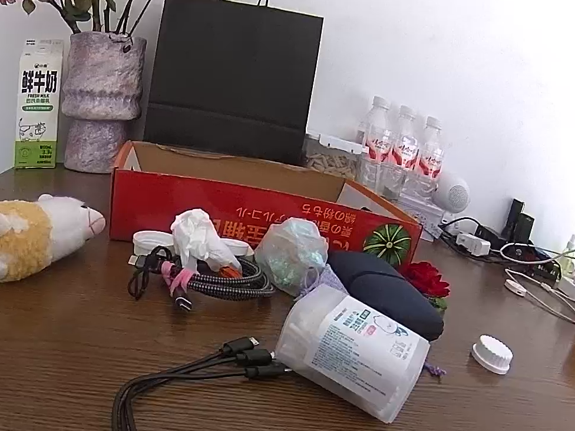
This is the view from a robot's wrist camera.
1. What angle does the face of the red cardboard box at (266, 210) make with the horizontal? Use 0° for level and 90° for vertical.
88°
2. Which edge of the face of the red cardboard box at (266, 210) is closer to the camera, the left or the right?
left
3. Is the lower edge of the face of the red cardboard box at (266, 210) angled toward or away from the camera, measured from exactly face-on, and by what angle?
19° away
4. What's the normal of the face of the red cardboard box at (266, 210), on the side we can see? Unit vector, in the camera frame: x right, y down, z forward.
(0.25, 0.33, -0.91)
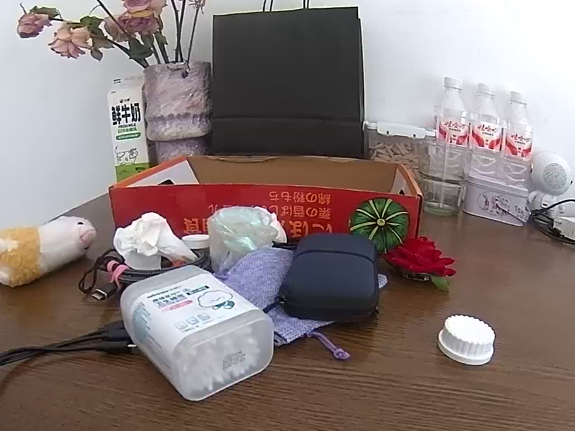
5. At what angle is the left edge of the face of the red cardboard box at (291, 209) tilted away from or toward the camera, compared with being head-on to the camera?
9° away
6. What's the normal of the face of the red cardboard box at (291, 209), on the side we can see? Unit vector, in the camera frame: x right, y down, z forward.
(-0.16, 0.30, -0.94)
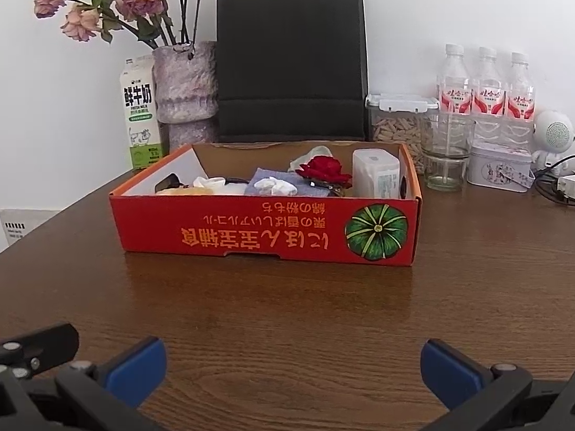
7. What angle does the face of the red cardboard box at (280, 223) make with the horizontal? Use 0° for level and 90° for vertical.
88°
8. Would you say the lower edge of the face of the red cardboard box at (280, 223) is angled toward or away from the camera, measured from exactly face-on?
away
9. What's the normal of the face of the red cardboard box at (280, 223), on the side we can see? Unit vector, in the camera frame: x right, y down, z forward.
(-0.19, 0.44, -0.88)
